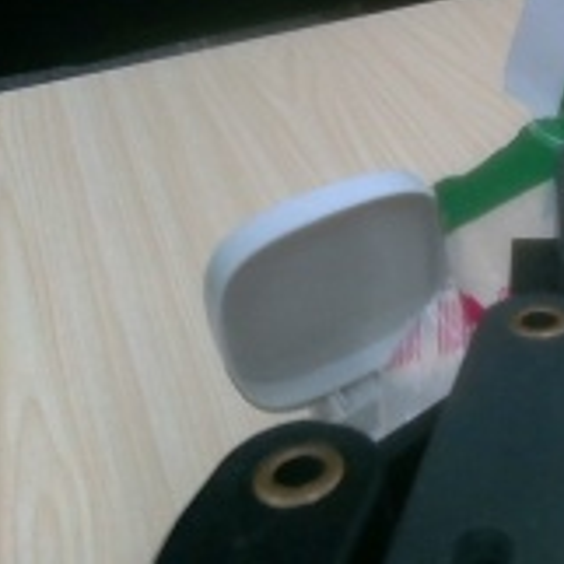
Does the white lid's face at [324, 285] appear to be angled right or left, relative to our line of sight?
Right
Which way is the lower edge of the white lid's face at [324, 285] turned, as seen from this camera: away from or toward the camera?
Away
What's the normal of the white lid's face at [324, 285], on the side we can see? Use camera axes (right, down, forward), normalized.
(0.43, 0.68, -0.60)
